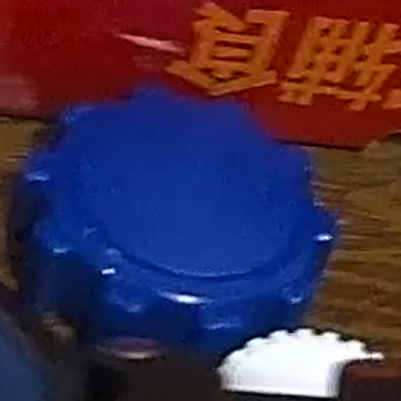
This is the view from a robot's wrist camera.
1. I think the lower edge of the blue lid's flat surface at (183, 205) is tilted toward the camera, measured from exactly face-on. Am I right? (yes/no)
Yes
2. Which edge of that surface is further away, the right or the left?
Right
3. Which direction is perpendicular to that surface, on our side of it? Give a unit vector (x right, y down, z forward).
x=0.24, y=-0.67, z=-0.70
